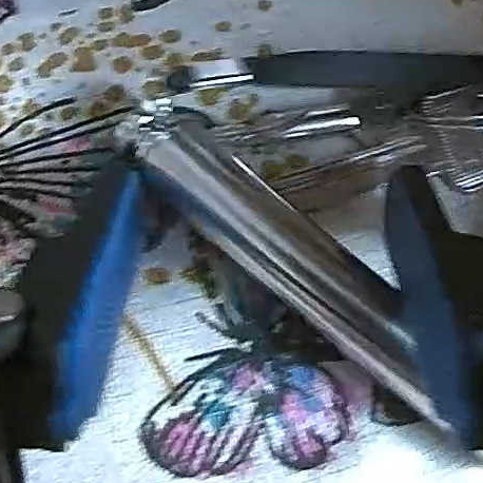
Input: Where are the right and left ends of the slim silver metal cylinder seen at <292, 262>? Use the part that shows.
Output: <455, 404> and <137, 108>
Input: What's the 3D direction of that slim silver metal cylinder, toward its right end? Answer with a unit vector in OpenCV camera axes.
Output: [0.70, 0.70, -0.15]
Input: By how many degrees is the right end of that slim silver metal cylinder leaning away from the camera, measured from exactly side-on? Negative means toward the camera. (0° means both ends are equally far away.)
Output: -4
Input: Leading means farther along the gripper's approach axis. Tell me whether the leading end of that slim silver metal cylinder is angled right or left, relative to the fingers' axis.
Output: Left
